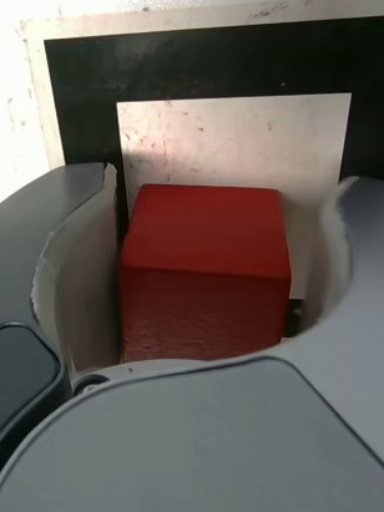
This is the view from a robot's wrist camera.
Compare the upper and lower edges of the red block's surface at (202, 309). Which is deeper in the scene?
The lower edge
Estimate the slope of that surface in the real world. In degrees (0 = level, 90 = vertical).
6°
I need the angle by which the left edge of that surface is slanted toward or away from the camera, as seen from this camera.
7° away from the camera
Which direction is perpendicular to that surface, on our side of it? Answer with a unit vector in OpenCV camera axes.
(-0.11, 0.53, -0.84)
